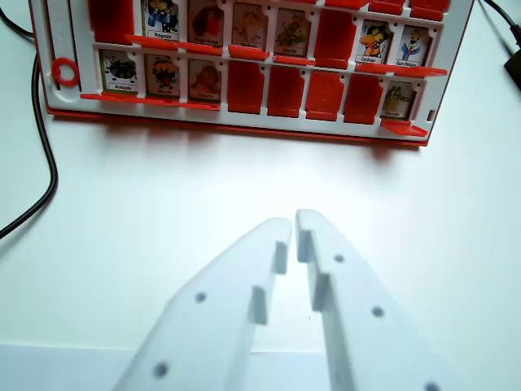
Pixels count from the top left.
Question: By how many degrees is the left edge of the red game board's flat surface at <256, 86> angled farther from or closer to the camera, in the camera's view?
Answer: 2° closer to the camera

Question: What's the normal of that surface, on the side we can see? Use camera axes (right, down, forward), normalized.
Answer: [0.05, 0.45, -0.89]

